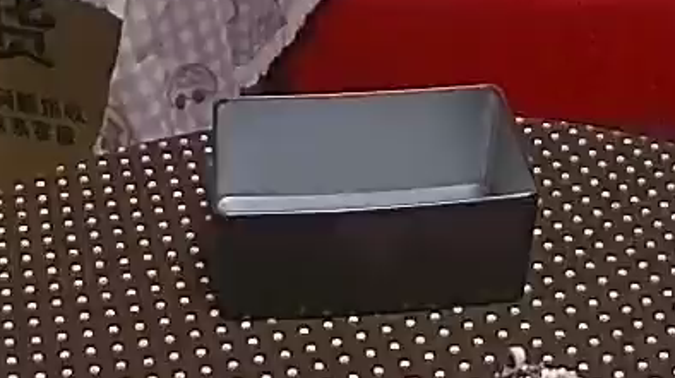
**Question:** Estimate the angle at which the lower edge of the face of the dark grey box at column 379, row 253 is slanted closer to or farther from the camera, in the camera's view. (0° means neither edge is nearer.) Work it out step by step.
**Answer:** Normal (right, down, forward): [0.09, 0.63, -0.77]
Result: 43 deg farther.

